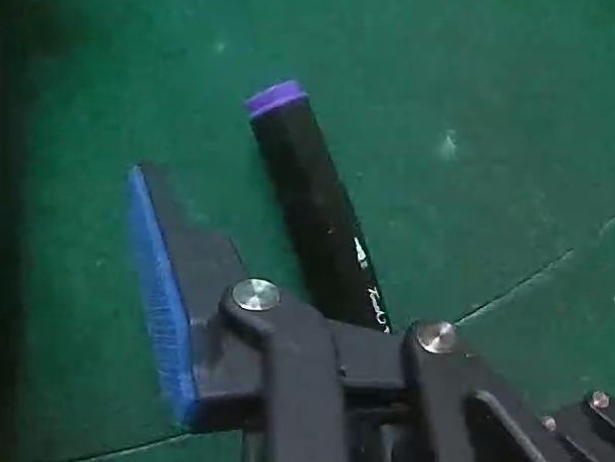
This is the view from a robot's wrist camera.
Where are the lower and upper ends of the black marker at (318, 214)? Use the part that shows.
(361, 342) and (268, 88)
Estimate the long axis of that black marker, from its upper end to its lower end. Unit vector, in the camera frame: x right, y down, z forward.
(0.36, 0.92, 0.13)
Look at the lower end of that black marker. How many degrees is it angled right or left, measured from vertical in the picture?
Right by 20 degrees
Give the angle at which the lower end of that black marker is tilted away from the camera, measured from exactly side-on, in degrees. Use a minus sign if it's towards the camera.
7
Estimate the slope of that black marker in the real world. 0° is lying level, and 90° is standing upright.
1 degree
